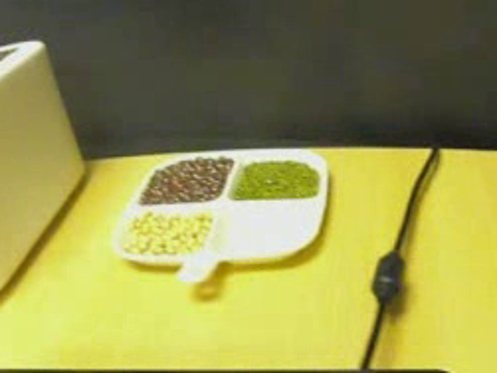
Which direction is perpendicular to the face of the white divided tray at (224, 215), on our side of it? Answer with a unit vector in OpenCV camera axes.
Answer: (-0.14, -0.82, -0.55)
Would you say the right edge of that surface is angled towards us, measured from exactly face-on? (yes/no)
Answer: Yes.
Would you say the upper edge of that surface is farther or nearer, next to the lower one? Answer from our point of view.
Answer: Farther.
